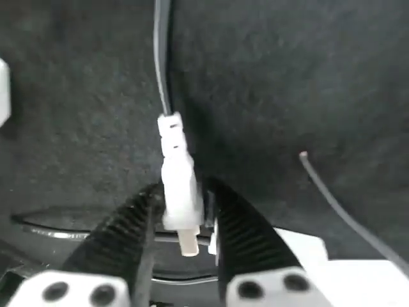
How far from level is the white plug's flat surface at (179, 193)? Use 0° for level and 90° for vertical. 18°
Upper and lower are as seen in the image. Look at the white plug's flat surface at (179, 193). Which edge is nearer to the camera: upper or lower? The upper edge
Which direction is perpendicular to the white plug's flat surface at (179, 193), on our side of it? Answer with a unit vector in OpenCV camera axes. (-0.01, 0.44, -0.90)
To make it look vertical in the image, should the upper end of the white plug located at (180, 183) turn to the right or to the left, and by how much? Turn it to the right by 8°
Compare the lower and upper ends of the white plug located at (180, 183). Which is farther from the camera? The lower end
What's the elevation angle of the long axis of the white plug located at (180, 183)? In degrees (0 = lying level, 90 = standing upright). 15°
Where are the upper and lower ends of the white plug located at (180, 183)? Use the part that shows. (169, 113) and (190, 256)
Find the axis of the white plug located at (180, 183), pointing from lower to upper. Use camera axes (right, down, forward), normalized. (-0.09, -0.89, -0.45)
